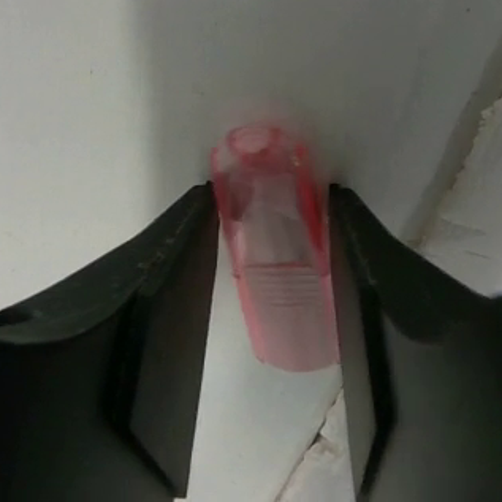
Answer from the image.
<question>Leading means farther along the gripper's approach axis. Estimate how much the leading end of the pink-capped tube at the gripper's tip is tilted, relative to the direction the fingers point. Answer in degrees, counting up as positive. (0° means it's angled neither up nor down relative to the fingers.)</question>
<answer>72</answer>
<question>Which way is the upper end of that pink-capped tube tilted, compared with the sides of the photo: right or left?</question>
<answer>Left</answer>
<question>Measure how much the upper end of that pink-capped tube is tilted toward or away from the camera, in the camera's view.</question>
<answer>44° toward the camera</answer>
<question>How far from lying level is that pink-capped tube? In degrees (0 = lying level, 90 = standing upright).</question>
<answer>6°</answer>
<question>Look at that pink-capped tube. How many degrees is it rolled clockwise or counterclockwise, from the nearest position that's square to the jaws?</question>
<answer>7° counterclockwise</answer>
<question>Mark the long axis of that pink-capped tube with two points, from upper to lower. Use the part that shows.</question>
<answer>x=254, y=124 and x=299, y=373</answer>
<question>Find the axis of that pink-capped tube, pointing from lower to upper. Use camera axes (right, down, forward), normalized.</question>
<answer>x=-0.16, y=-0.73, z=-0.67</answer>
